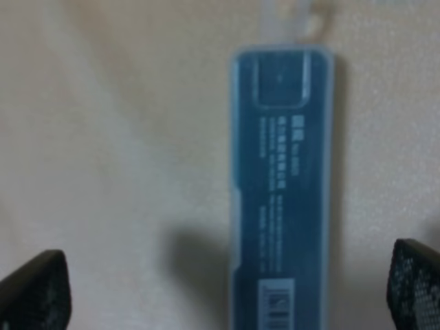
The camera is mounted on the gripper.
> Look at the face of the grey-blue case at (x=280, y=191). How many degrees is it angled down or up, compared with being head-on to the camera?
Down by 12°
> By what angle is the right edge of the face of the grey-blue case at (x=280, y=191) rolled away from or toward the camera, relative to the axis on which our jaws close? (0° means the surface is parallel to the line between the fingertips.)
Toward the camera by 3°
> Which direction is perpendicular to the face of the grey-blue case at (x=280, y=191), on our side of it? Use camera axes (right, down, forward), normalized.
(-0.03, 0.14, -0.99)
